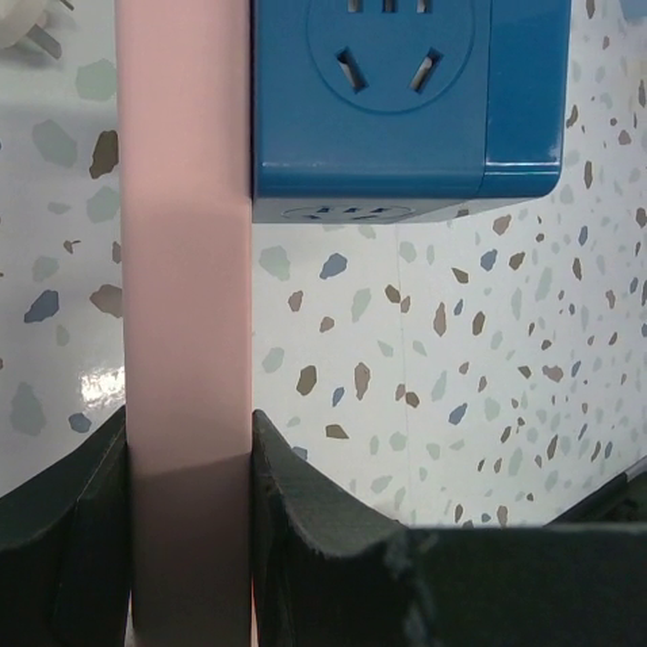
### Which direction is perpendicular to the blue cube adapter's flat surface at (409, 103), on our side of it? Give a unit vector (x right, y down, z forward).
(0.21, 0.11, -0.97)

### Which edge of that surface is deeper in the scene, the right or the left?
Right.

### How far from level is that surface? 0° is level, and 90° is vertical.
29 degrees.

